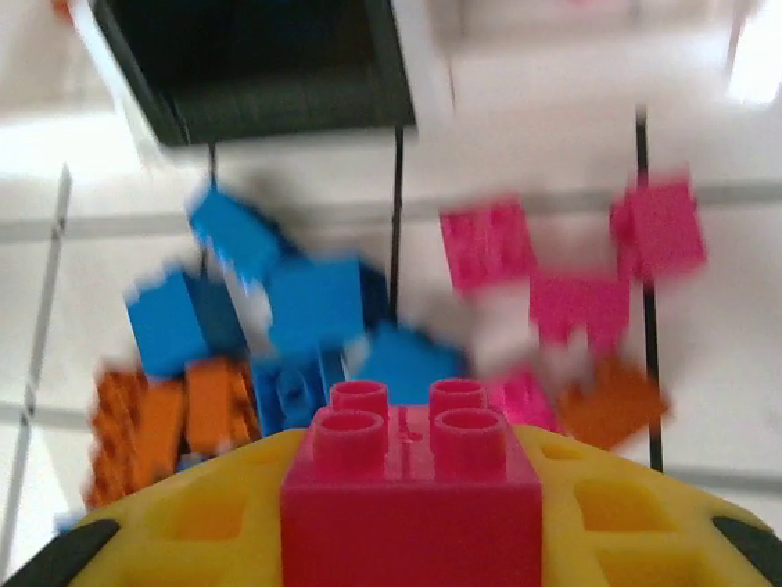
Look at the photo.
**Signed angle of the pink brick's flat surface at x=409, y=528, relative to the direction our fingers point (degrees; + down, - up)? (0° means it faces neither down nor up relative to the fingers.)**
-21

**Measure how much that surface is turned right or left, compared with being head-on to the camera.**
Right by 2 degrees

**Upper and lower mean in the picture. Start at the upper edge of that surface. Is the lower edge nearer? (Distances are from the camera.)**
No

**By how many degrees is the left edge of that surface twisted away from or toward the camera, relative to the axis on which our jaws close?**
Toward the camera by 1 degree

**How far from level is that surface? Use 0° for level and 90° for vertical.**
25 degrees

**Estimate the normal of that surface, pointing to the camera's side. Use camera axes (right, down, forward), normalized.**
[-0.01, 0.15, -0.99]

